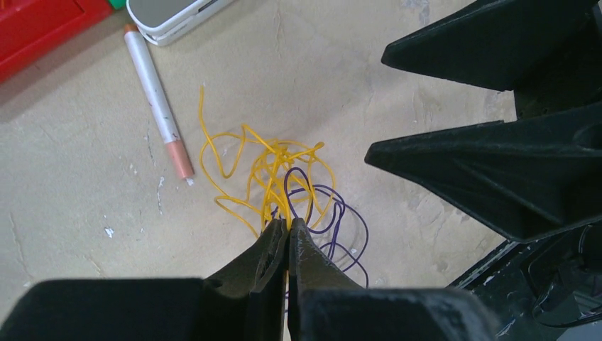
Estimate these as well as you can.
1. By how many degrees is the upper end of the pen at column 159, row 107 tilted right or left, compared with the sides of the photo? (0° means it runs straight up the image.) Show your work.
Ends: upper column 128, row 24; lower column 187, row 178
Result: left by 21°
